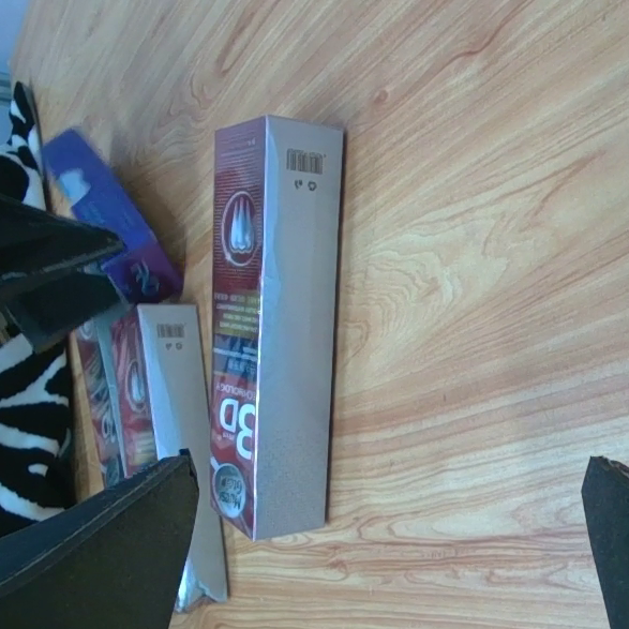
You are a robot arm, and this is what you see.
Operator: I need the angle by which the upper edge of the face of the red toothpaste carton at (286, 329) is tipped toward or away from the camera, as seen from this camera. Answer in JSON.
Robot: {"direction": "toward", "degrees": 7}
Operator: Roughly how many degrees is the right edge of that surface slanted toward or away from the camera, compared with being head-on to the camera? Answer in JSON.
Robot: {"direction": "away", "degrees": 27}
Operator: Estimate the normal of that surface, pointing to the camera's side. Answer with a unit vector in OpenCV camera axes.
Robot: (0.48, 0.10, -0.87)
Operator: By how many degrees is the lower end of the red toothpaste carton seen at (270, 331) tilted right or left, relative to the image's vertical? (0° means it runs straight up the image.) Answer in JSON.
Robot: {"direction": "left", "degrees": 1}
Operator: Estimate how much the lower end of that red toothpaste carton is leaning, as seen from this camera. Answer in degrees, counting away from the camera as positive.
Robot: 7
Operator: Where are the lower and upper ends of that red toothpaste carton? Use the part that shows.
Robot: (268, 538) and (272, 116)
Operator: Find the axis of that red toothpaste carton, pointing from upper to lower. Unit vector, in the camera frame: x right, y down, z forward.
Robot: (-0.02, 1.00, 0.08)
